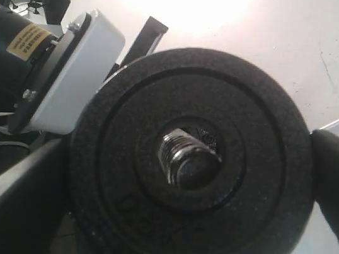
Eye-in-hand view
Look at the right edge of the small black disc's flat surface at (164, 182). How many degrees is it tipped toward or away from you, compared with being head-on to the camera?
0°.
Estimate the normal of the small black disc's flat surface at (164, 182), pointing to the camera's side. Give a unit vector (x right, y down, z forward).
[0.01, -0.09, -1.00]
